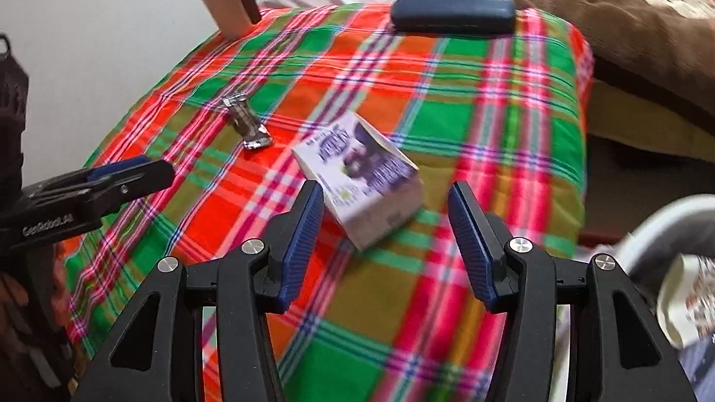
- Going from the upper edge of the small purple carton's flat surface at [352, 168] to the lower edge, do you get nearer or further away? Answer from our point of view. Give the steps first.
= Normal (right, down, forward): x=-0.27, y=-0.53, z=-0.80
Result: Nearer.
